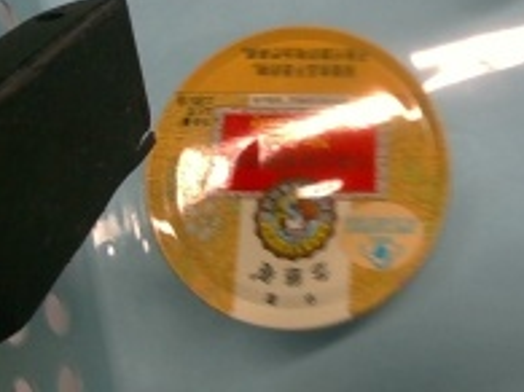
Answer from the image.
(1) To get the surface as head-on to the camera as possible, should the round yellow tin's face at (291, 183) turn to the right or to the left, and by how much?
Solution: turn it 6° to the right
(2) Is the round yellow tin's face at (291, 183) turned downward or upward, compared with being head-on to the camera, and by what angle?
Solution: 9° upward
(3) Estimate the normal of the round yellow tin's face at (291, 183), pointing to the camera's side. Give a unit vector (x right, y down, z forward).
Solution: (-0.14, -0.13, -0.98)
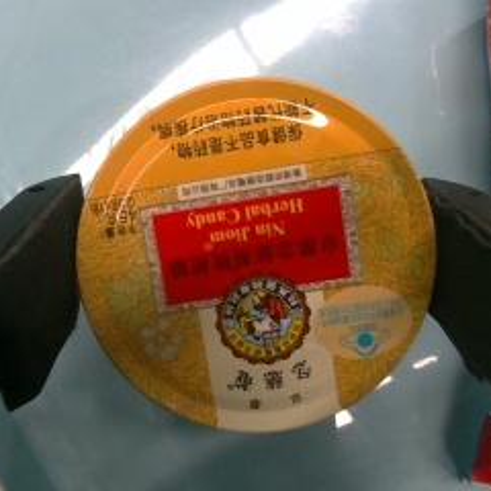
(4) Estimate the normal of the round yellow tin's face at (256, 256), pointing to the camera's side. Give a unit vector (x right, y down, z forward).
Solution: (0.07, 0.08, -0.99)
